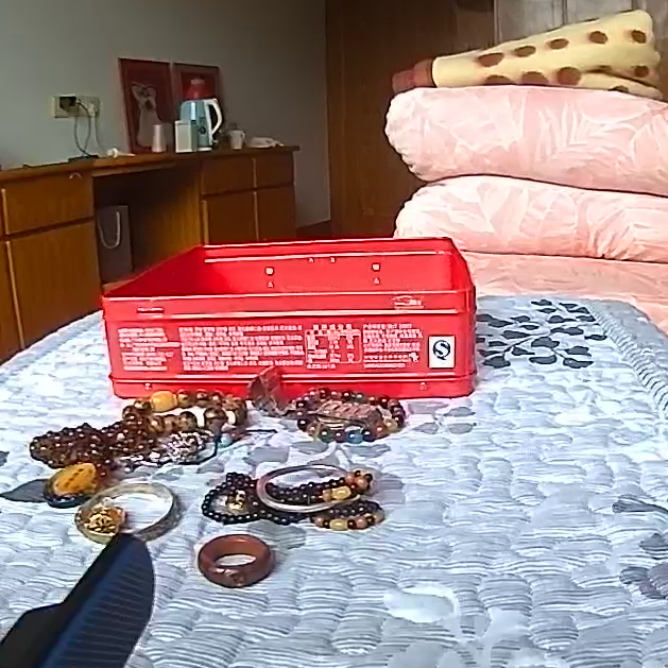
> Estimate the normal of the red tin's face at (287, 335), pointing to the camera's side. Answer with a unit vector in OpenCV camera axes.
[-0.11, 0.26, -0.96]
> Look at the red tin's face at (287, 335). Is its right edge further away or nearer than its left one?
nearer
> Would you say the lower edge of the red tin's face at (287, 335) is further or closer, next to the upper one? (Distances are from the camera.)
further
